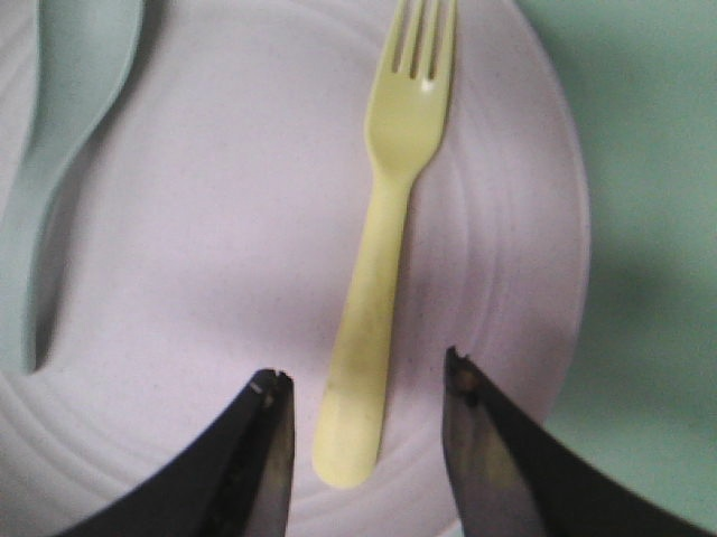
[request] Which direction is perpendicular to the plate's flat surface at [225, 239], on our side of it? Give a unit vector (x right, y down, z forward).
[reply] (-0.02, 0.09, -1.00)
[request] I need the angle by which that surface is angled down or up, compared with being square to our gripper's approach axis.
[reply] 17 deg up
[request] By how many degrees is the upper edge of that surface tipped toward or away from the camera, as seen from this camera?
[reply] 3 deg toward
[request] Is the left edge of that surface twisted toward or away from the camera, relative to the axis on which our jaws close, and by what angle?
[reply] 0 deg
